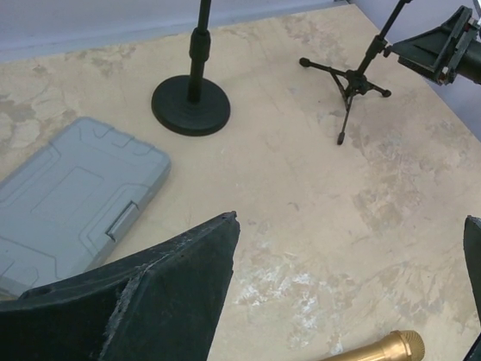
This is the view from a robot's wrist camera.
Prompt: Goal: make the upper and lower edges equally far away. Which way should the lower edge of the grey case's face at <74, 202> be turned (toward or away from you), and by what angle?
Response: Turn it away from me by 26°.

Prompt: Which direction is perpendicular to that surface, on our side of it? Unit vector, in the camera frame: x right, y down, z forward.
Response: [0.18, -0.48, -0.86]

